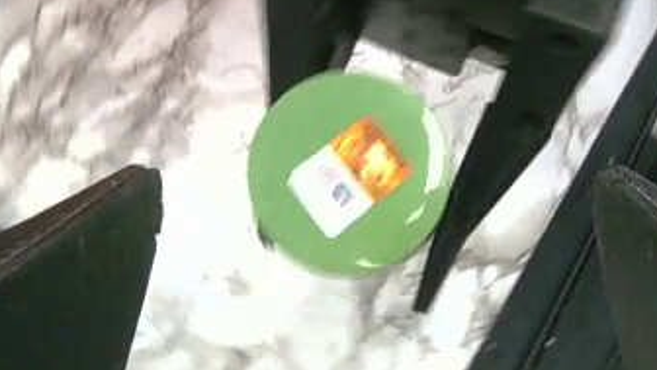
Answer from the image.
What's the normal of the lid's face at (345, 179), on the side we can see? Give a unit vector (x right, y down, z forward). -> [-0.13, -0.08, -0.99]
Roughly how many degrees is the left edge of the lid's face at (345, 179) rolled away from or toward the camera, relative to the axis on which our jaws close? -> away by 2°
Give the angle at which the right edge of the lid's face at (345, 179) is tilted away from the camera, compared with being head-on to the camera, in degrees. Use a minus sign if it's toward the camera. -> -7
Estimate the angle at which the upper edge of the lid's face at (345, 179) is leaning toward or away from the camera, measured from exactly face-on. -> away by 5°
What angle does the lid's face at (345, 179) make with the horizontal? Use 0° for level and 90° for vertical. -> 29°
